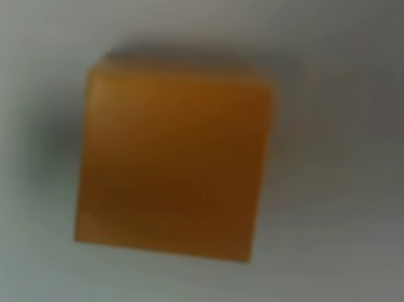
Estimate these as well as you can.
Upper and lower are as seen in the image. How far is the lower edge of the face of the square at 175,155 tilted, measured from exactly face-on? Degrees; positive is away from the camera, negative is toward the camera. 7
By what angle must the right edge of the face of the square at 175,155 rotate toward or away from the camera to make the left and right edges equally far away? turn it toward the camera by 1°
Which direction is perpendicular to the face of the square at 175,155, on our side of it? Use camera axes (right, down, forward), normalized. [0.05, 0.12, -0.99]
